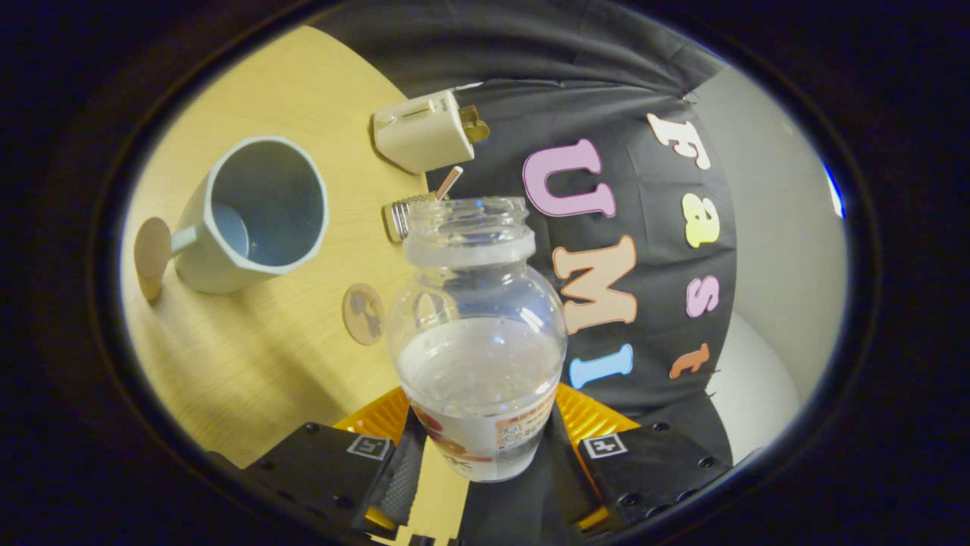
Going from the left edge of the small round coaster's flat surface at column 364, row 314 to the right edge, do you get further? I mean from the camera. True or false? True
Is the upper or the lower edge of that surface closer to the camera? The lower edge
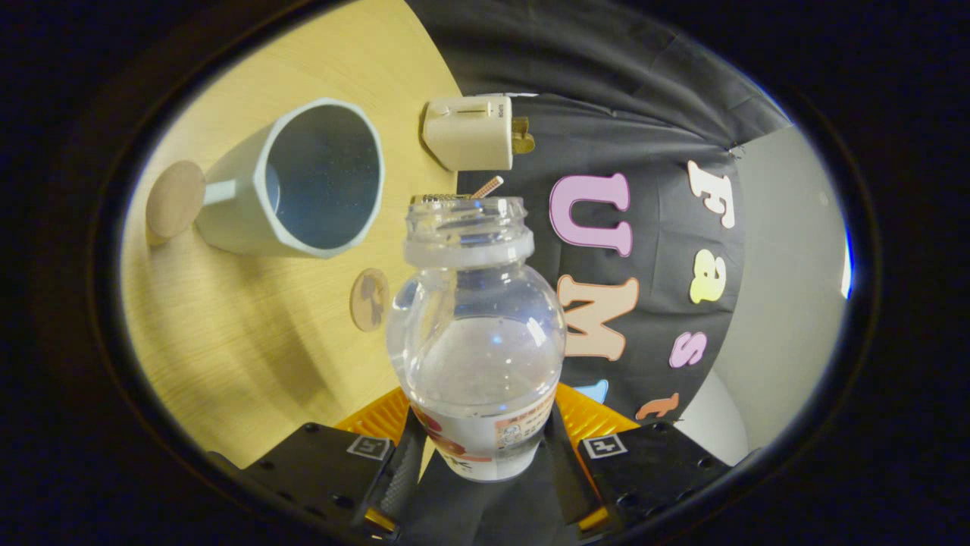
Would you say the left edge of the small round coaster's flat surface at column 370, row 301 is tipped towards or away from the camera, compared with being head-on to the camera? Towards the camera
